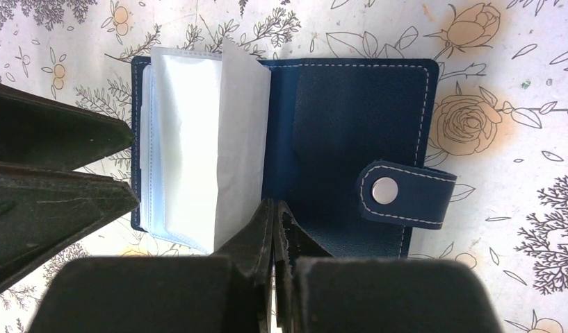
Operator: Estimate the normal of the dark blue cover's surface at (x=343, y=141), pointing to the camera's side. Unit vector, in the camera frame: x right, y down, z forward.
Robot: x=-0.32, y=0.11, z=-0.94
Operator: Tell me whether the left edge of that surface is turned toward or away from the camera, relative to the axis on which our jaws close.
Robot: away
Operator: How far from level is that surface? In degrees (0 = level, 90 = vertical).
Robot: 2°
